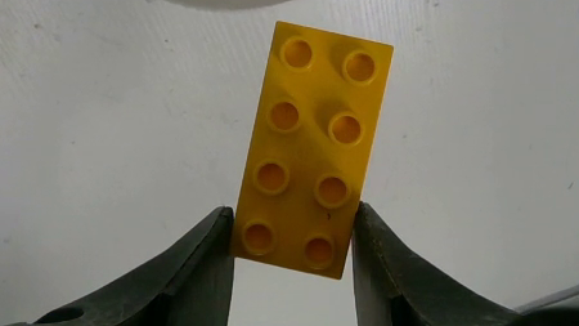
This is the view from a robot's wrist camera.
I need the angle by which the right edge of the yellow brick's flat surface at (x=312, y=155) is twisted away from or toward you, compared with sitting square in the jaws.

toward by 2°

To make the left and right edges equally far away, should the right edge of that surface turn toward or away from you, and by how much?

turn it away from me by 2°

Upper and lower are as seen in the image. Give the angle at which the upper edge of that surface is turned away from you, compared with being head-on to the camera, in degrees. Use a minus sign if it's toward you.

-3

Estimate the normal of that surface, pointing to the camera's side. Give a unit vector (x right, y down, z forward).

x=-0.08, y=0.07, z=-0.99

